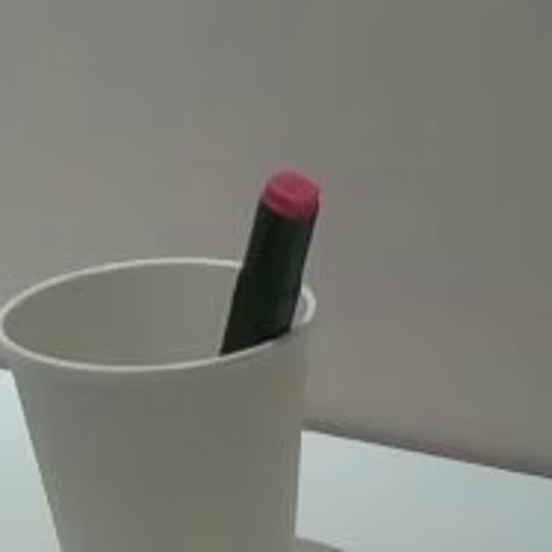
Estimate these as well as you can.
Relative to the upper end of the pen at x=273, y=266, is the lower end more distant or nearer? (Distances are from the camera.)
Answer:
More distant.
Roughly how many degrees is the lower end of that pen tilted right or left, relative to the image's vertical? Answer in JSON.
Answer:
{"direction": "left", "degrees": 16}
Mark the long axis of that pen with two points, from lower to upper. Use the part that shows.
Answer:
x=247, y=359 and x=299, y=173
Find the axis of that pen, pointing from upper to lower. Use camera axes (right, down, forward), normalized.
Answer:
[-0.23, 0.82, 0.53]
